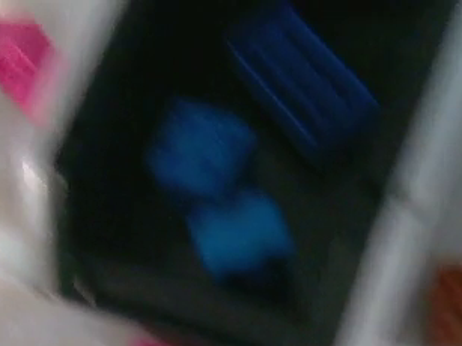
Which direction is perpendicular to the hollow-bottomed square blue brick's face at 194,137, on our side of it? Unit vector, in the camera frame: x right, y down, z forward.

x=-0.15, y=-0.44, z=-0.89

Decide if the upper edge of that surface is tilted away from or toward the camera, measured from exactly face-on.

Away

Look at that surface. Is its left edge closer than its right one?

No

